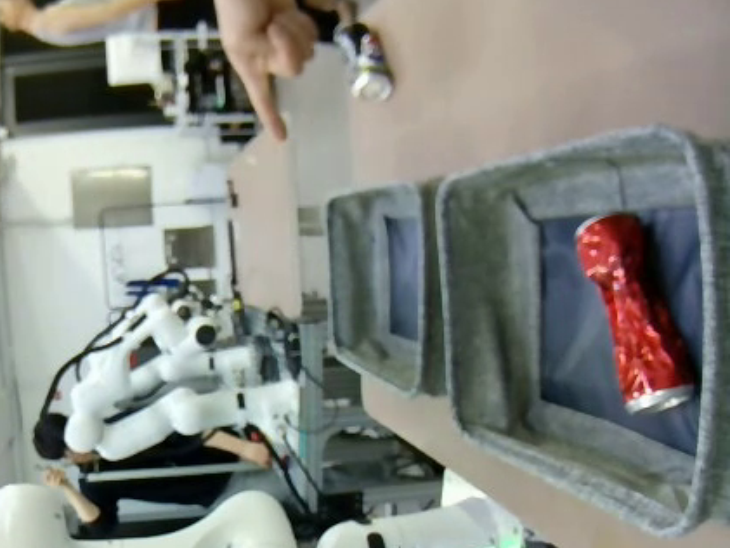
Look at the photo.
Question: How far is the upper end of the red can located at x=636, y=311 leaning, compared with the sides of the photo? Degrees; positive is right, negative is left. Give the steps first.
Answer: Ends: upper x=599, y=216; lower x=667, y=409
Result: -19

